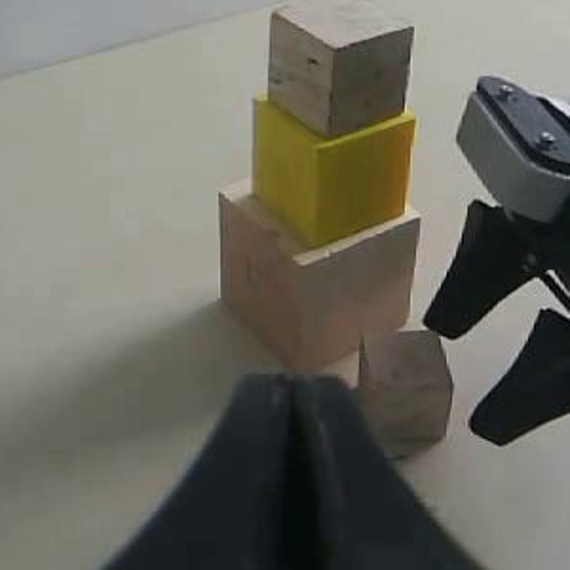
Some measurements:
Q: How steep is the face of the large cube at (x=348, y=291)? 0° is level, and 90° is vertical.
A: 88°.
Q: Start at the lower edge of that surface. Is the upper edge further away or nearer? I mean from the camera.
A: Nearer.
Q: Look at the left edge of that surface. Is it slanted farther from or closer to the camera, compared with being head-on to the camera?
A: Closer to the camera.
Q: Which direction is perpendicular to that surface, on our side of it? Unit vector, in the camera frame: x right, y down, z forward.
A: x=0.56, y=0.52, z=-0.64
